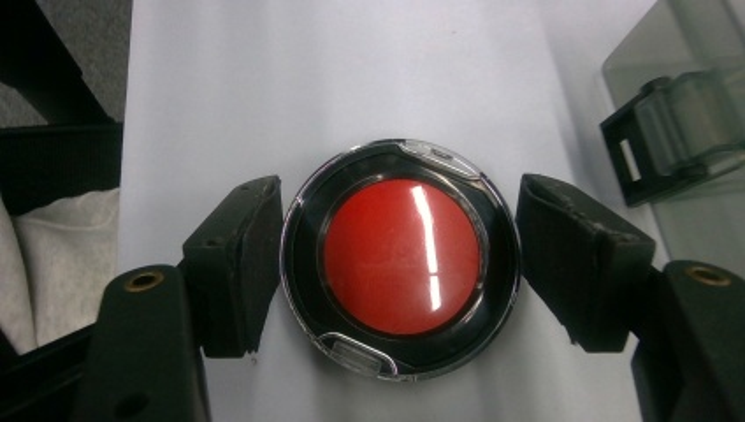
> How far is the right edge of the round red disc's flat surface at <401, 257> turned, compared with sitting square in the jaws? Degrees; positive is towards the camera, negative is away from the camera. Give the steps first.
Normal (right, down, forward): x=0.00, y=-0.29, z=-0.96
Line between the fingertips: x=1.00, y=0.01, z=0.01
Result: 0
